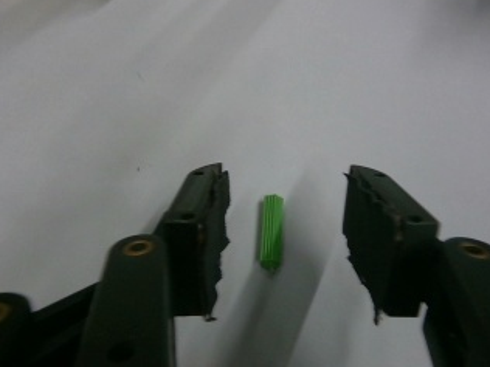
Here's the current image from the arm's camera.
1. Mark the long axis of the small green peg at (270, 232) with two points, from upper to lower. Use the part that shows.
(272, 194) and (268, 271)
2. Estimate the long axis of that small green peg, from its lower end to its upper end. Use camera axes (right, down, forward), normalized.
x=0.07, y=-0.89, z=0.45
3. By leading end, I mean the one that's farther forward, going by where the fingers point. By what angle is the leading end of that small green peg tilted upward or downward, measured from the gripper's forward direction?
Upward by 45 deg.
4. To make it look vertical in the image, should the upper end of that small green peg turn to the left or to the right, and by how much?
Turn it to the left by 2 deg.
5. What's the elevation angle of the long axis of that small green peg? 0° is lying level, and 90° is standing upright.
0 deg.
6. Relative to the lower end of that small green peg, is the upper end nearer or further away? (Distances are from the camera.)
Further away.
